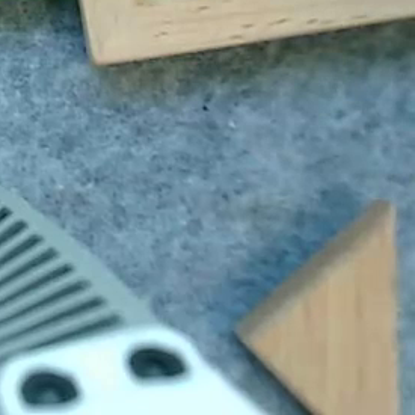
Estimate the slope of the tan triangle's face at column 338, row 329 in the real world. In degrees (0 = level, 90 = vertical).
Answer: 0 deg
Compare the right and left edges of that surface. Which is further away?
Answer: the right edge
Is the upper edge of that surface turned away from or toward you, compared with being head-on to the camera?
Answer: toward me
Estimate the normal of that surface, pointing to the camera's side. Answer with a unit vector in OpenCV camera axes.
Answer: x=0.25, y=0.13, z=-0.96
